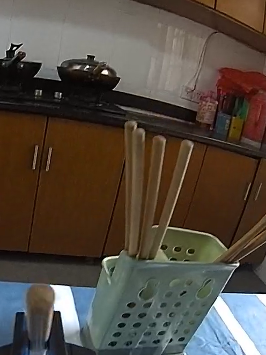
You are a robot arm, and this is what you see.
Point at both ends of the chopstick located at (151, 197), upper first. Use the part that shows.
(159, 135) and (140, 259)
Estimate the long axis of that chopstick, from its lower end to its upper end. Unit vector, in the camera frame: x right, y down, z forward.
(0.07, -0.73, -0.68)
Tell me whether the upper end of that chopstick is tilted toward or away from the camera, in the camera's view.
toward
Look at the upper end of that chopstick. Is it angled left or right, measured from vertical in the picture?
right
